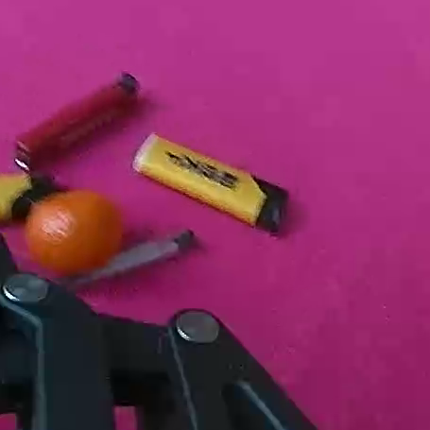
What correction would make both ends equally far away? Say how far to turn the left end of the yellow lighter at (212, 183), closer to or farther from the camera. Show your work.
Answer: Ends: left (138, 149); right (285, 218)
Axis, right to left (right, down, forward): x=-0.89, y=-0.44, z=0.09
Result: turn it 7 degrees closer to the camera
